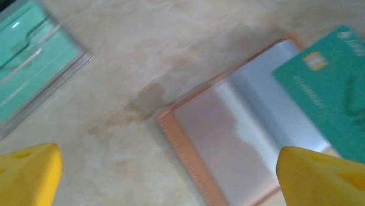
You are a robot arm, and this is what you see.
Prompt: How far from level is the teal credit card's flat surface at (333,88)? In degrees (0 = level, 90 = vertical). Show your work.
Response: Normal (right, down, forward): (-0.46, 0.32, -0.83)
Up: (0.10, -0.16, -0.98)
Result: 44 degrees.

